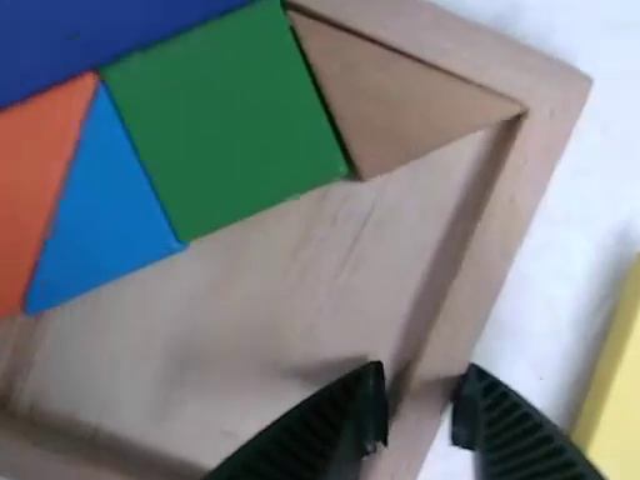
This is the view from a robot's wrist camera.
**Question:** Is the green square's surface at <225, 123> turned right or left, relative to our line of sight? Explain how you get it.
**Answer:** Normal (right, down, forward): x=-0.11, y=0.05, z=-0.99
Result: left

